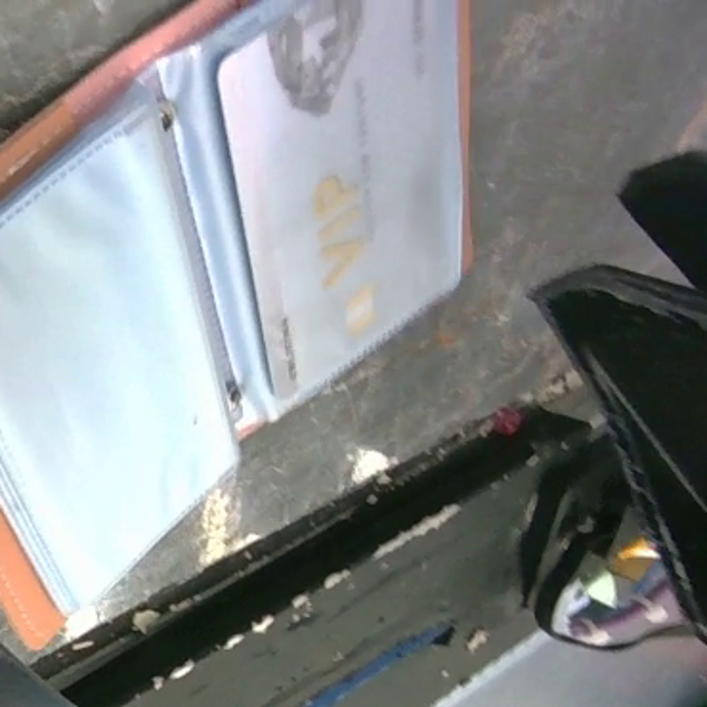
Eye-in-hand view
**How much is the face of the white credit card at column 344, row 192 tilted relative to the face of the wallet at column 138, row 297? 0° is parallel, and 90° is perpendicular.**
2 degrees.

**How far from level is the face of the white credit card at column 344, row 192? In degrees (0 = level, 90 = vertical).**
2 degrees.

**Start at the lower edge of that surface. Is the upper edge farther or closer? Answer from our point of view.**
Closer.

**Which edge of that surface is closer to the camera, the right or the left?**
The left edge.

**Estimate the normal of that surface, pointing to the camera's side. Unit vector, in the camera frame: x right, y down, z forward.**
(0.80, 0.31, -0.51)

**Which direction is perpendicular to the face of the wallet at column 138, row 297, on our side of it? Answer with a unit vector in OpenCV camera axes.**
(0.81, 0.28, -0.52)

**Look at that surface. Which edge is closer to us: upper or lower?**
The upper edge.

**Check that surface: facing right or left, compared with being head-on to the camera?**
Right.

